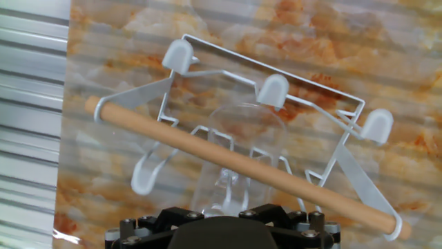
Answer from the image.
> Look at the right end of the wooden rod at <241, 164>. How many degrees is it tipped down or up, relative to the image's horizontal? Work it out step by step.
Ends: right <395, 226>; left <101, 109>
Result: down by 22°
